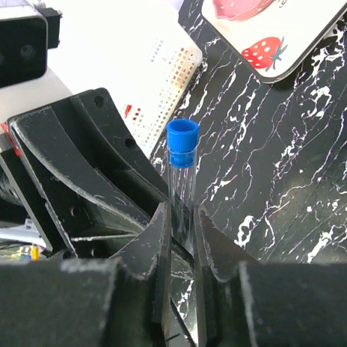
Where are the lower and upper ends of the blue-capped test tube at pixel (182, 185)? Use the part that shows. (182, 253) and (183, 119)
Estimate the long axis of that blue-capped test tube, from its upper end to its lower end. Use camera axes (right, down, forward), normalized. (0.01, 0.86, 0.52)
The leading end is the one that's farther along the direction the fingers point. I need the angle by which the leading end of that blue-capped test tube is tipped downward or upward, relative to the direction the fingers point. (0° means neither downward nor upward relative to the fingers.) Up by 71 deg
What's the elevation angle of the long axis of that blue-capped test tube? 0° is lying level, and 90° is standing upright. 30 deg
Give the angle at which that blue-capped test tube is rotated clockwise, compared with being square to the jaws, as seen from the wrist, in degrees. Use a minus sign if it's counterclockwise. 1
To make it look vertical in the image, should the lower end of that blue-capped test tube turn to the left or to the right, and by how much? 0 deg
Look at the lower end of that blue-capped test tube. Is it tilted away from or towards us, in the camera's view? Away
